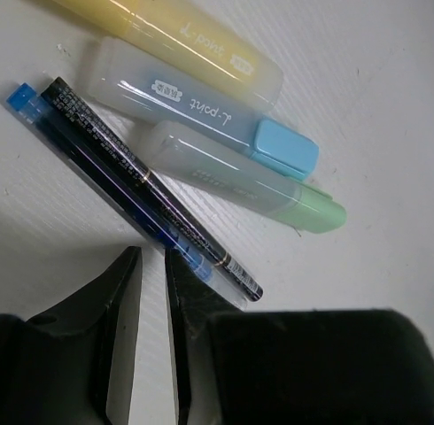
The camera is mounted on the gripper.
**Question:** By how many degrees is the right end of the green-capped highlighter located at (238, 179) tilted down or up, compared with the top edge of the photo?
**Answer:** Down by 24°.

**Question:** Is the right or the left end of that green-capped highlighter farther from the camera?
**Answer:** Right.

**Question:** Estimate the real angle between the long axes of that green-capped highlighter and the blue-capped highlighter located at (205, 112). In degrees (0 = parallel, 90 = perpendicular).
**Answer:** 2°.

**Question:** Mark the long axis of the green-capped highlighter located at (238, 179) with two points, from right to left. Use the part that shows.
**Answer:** (342, 226) and (142, 136)

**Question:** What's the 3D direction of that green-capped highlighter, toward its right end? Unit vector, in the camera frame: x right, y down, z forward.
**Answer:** x=0.77, y=0.29, z=0.57

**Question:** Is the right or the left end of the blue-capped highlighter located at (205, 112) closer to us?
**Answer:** Left.

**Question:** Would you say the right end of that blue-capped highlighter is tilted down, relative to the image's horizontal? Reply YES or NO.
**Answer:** YES

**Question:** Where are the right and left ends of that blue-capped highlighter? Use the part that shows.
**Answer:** (316, 165) and (92, 59)

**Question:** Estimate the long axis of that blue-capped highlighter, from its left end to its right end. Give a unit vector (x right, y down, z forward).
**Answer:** x=0.79, y=0.25, z=0.56

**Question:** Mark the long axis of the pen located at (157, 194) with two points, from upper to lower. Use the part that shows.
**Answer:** (49, 86) and (260, 297)

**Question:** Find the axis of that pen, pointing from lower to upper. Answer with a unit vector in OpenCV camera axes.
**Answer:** x=-0.56, y=-0.62, z=-0.54

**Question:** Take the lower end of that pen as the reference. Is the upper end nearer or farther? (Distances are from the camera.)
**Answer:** Nearer.

